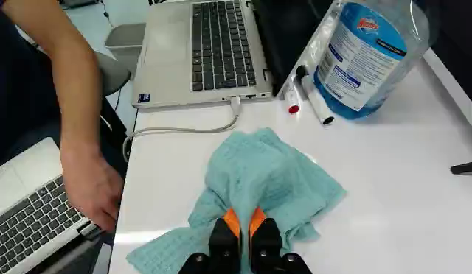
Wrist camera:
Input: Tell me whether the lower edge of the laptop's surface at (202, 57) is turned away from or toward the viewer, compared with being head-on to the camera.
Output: toward
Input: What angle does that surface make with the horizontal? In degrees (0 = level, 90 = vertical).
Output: 1°
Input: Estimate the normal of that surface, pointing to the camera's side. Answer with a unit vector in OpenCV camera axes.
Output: [-0.04, -0.60, -0.80]
